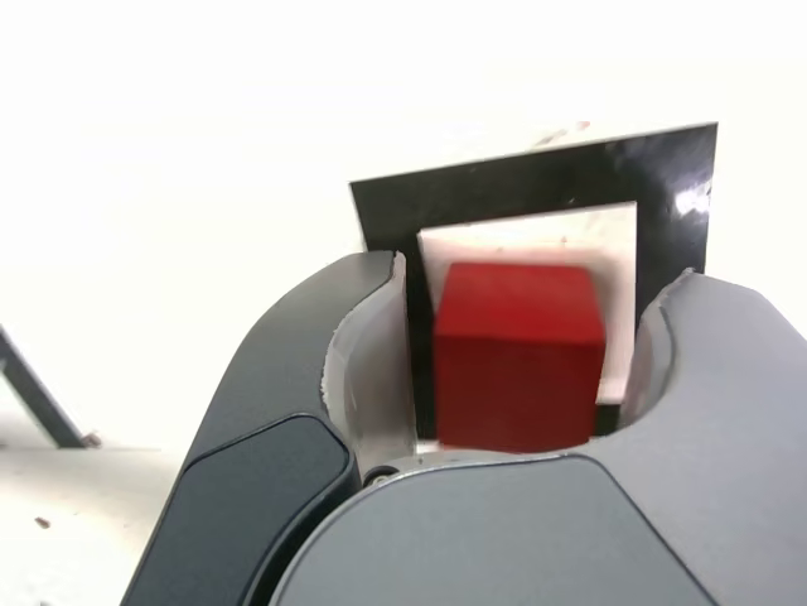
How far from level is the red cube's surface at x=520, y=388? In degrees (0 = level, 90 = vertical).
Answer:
6°
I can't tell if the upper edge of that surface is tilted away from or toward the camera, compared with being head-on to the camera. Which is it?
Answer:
Toward the camera
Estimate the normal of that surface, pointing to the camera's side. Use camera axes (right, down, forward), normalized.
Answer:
x=-0.19, y=0.41, z=-0.89
